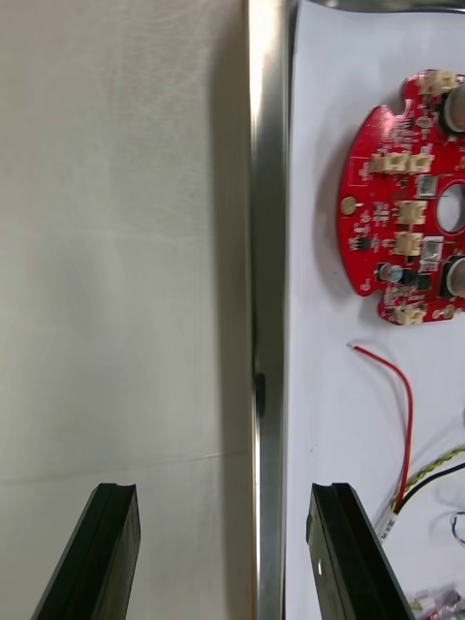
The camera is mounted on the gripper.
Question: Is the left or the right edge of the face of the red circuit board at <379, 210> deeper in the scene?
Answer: the right edge

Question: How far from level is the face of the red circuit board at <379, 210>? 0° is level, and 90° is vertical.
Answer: 4 degrees

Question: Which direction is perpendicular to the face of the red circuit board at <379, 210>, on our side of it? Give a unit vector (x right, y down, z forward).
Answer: [0.17, 0.21, -0.96]

